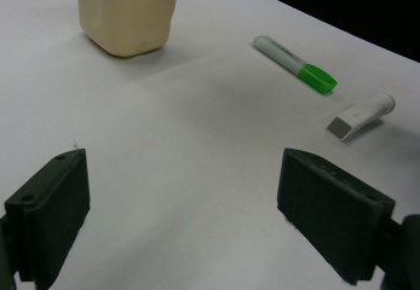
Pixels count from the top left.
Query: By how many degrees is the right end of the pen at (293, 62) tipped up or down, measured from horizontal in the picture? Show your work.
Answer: Ends: right (333, 89); left (255, 38)
Result: down by 33 deg
